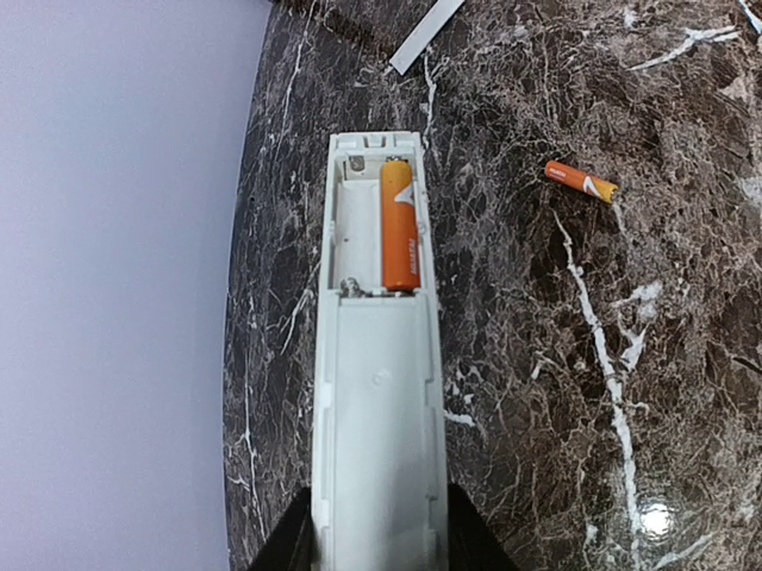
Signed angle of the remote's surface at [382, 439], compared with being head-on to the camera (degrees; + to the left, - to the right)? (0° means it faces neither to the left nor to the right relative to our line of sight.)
2
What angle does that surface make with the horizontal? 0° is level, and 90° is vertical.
47 degrees
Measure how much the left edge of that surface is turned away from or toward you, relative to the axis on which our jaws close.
Away from me by 3 degrees
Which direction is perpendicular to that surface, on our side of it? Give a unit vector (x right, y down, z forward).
[-0.04, -0.45, -0.89]
